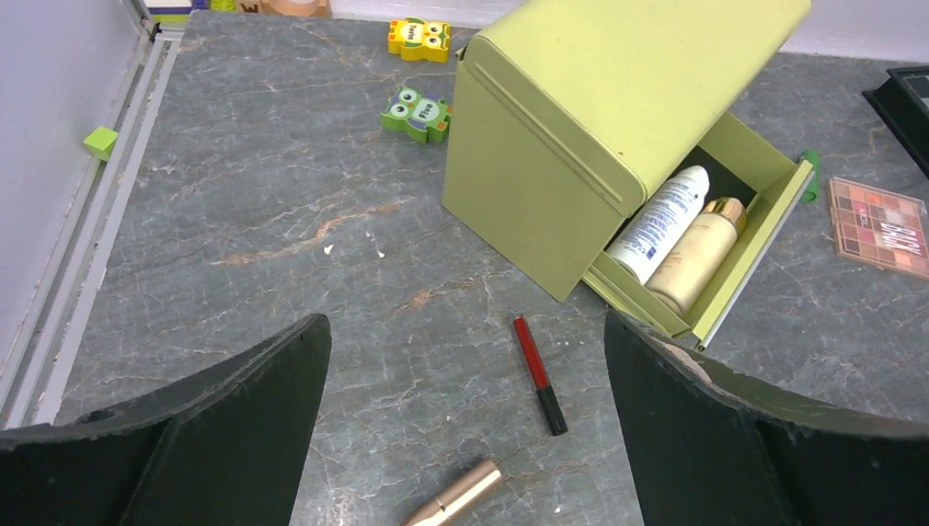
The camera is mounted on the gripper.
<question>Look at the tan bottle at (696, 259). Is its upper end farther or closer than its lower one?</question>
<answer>Farther.</answer>
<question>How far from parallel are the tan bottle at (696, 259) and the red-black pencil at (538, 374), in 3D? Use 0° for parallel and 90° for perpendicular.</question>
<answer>58°.</answer>
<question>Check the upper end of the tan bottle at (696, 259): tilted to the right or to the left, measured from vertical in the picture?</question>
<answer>To the right.</answer>
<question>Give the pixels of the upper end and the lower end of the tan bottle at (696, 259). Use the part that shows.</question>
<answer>(731, 210) and (662, 304)</answer>
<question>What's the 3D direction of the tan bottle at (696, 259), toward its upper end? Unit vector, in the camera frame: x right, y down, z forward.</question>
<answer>[0.66, -0.64, 0.38]</answer>
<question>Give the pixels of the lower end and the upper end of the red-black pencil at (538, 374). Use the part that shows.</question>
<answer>(560, 434) and (518, 317)</answer>
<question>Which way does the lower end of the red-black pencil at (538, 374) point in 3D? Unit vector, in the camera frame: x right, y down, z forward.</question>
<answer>[0.28, 0.87, -0.41]</answer>
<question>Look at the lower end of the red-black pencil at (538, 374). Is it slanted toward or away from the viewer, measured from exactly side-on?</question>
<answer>Toward the viewer.</answer>
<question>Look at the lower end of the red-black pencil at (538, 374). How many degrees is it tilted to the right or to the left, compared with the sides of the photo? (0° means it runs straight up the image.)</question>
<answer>20° to the right.</answer>
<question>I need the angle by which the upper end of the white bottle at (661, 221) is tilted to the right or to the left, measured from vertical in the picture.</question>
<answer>38° to the right.</answer>
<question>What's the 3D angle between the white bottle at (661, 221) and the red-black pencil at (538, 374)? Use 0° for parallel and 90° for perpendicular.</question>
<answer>58°.</answer>
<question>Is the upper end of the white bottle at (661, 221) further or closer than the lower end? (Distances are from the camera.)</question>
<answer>Further.</answer>
